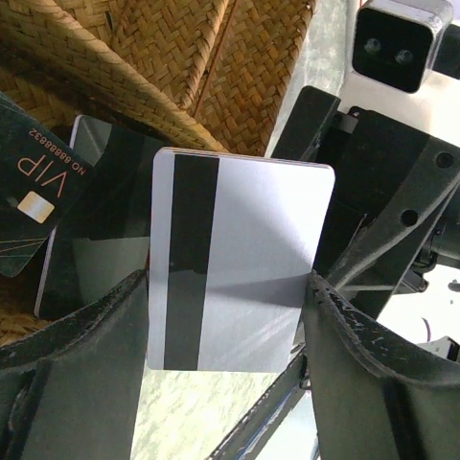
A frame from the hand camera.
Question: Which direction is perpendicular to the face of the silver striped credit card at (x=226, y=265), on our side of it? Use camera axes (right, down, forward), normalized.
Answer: x=0.05, y=0.46, z=-0.89

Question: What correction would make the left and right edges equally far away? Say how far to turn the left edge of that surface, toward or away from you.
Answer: Turn it 3 degrees away from me

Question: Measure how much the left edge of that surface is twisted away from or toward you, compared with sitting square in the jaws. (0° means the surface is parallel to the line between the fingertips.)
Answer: 5 degrees toward me

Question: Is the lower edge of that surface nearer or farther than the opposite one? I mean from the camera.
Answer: Farther

